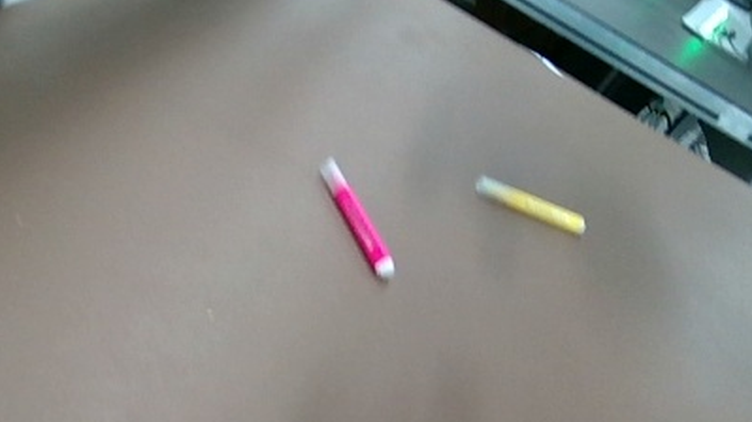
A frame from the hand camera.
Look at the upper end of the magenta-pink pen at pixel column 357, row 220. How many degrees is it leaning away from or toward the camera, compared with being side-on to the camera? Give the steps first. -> Ends: upper column 323, row 162; lower column 391, row 277
Axis, lower to upper (right, down, forward): x=-0.42, y=-0.68, z=0.60
Result: Away from the camera by 38°
